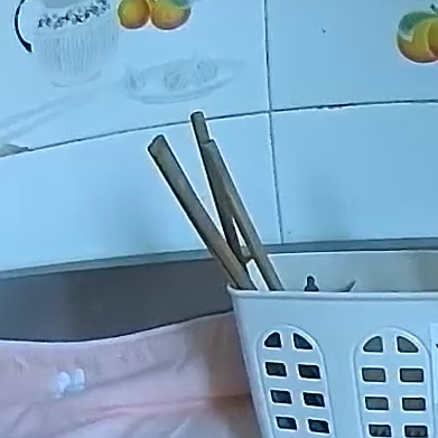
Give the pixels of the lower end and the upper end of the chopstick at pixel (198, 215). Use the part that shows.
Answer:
(247, 289) and (151, 139)
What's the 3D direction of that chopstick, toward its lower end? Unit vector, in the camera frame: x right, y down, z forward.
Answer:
x=0.53, y=0.80, z=0.29
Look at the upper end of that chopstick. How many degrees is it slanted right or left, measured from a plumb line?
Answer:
Left by 23 degrees
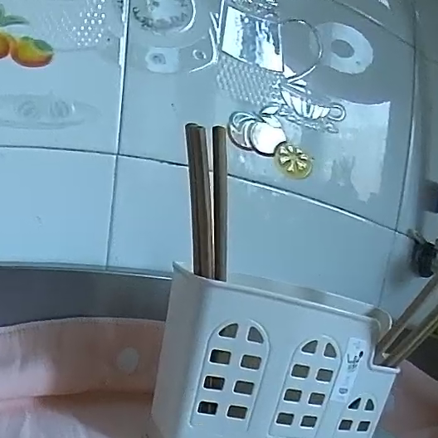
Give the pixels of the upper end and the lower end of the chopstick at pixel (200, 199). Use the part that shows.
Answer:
(194, 123) and (203, 277)
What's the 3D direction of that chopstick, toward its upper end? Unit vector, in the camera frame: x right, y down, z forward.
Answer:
x=0.02, y=-0.92, z=-0.38
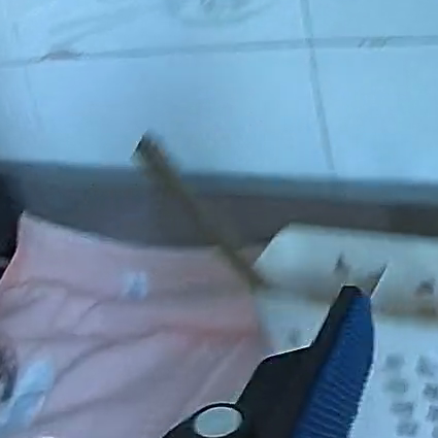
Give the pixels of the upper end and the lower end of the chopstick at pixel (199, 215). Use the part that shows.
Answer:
(139, 139) and (263, 288)
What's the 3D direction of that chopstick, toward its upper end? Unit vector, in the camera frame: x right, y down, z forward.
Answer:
x=-0.58, y=-0.68, z=-0.44
